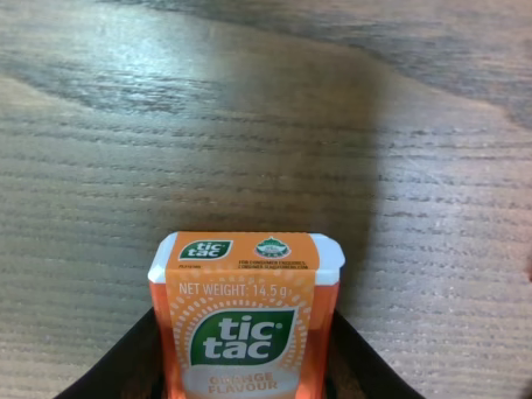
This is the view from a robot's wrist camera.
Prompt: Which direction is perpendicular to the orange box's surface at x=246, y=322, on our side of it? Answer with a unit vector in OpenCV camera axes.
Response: x=0.11, y=0.40, z=-0.91

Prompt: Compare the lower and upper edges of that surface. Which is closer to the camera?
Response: upper

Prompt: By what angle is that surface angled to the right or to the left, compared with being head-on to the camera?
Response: 4 degrees right

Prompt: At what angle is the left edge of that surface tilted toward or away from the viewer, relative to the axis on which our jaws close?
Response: 6 degrees toward

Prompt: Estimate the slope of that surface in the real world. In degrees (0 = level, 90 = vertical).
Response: 3 degrees

